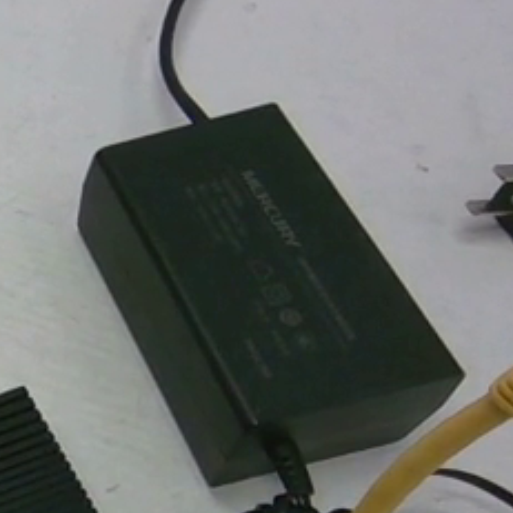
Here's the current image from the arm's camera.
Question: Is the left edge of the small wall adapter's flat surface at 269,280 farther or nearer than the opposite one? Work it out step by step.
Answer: Normal (right, down, forward): (0.27, -0.63, -0.73)
Result: Nearer.

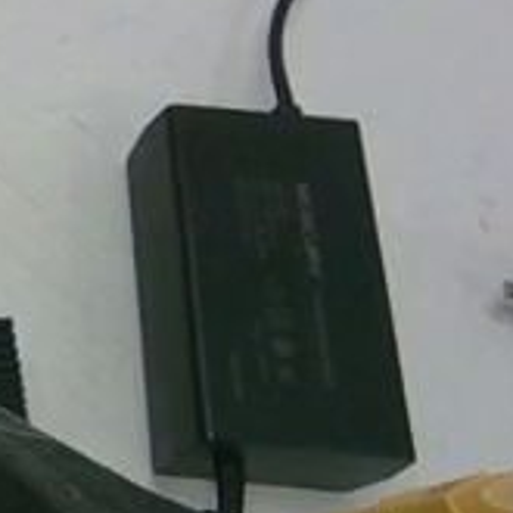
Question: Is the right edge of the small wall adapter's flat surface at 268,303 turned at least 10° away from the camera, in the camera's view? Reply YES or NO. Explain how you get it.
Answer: Normal (right, down, forward): (0.41, -0.41, -0.81)
Result: YES

